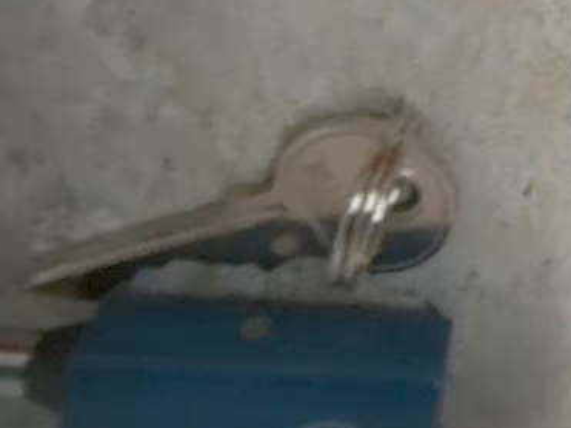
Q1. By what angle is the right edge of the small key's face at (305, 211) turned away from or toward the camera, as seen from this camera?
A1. 16 degrees toward the camera

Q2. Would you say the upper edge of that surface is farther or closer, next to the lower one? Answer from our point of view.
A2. closer

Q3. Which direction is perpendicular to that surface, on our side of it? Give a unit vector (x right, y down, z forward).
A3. (-0.22, 0.64, -0.73)

